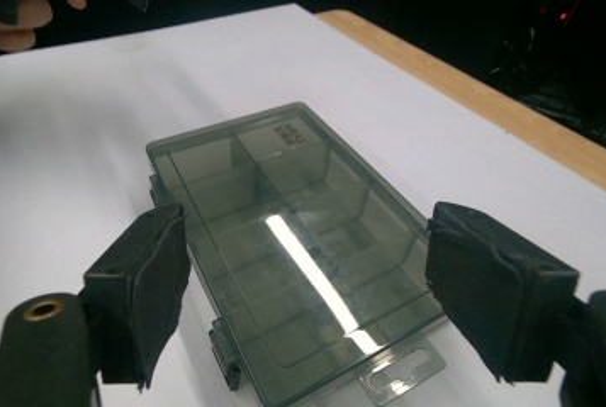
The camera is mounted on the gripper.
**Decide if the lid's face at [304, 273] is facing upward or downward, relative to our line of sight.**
upward

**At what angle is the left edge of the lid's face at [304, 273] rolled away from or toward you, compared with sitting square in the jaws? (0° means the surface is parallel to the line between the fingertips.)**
3 degrees toward me

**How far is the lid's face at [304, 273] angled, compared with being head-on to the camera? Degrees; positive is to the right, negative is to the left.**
9

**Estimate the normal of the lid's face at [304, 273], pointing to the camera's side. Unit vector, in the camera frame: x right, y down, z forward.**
(0.12, -0.71, -0.69)

